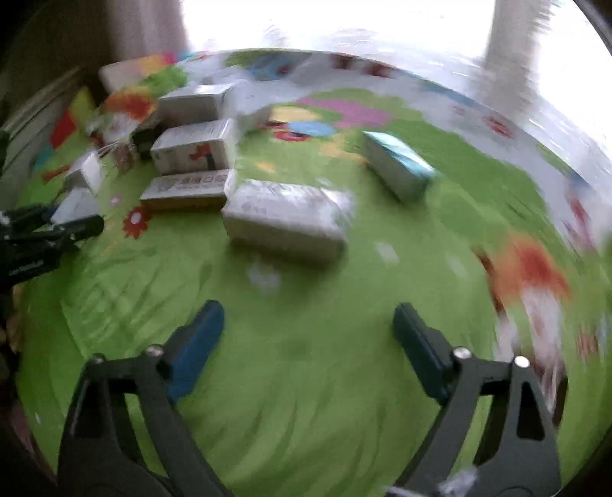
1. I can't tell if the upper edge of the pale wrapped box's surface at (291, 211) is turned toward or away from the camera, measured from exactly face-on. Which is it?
away
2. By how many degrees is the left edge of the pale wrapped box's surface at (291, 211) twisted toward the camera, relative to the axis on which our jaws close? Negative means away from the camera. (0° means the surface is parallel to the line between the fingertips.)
-3
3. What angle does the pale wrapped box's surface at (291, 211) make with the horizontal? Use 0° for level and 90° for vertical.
3 degrees
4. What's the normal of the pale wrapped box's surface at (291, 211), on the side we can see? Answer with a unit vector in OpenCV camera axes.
(-0.05, -0.57, -0.82)
